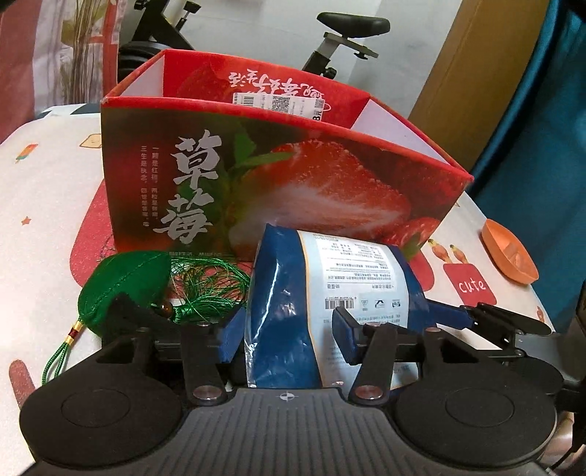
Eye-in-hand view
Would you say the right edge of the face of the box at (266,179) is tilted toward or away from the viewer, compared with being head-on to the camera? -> away
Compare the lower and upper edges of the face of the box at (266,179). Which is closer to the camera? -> upper
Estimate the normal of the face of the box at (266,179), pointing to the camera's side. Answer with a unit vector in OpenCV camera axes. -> (0.24, 0.71, -0.66)
